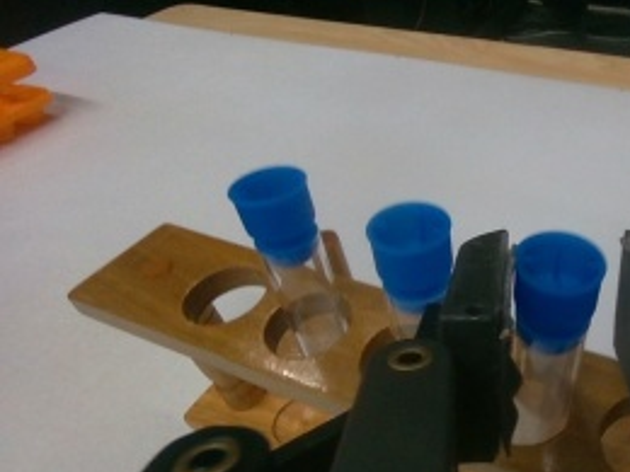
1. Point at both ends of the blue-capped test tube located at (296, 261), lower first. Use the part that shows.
(329, 350) and (262, 168)
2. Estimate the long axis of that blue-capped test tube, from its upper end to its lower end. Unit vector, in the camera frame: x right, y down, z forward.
[0.23, 0.78, 0.58]
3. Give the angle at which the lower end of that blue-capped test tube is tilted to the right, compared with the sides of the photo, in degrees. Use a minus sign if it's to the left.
20
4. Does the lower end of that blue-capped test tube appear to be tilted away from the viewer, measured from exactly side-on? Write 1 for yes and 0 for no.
1
